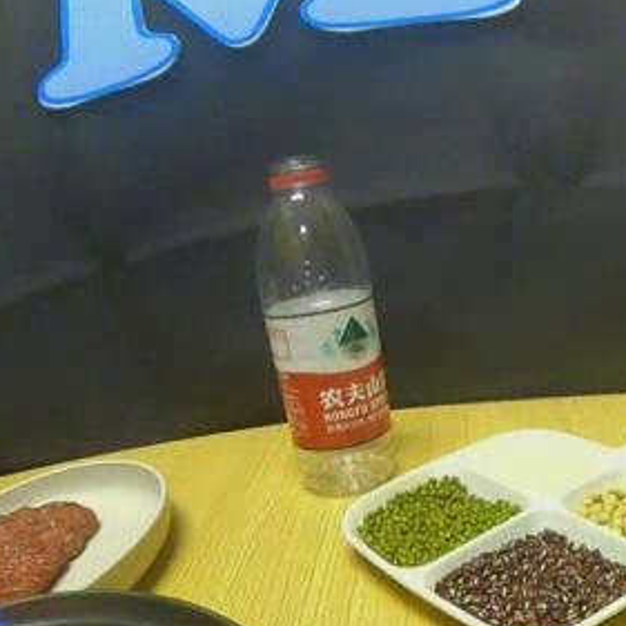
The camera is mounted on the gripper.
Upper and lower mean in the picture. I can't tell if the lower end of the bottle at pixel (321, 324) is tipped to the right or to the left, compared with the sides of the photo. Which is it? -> Right.
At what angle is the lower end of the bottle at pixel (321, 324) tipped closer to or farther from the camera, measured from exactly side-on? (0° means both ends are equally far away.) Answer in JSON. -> {"direction": "farther", "degrees": 4}
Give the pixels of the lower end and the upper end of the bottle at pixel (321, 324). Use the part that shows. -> (357, 493) and (288, 157)
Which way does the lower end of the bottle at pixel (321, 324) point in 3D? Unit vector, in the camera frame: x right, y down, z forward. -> [0.19, 0.98, 0.05]
